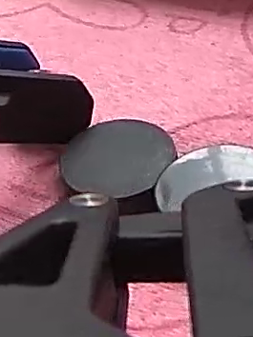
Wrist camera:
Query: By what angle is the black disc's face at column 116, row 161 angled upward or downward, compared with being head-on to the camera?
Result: 51 deg up.
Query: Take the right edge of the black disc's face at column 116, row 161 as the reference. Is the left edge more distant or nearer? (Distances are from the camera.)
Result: More distant.
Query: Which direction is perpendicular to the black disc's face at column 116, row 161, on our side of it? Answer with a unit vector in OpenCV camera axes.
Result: (-0.20, -0.75, -0.63)
